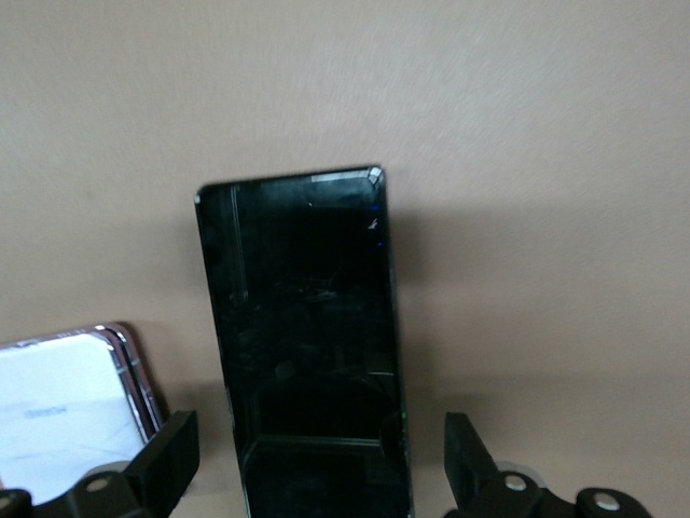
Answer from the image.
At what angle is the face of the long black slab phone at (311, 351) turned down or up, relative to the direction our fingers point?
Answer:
Down by 8°
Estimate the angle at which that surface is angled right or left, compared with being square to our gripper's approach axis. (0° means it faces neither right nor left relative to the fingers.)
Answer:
Left by 6°
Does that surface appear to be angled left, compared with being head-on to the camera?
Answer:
Yes
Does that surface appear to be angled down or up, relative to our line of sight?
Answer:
Down
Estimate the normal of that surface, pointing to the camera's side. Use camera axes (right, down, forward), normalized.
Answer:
[-0.10, 0.21, -0.97]
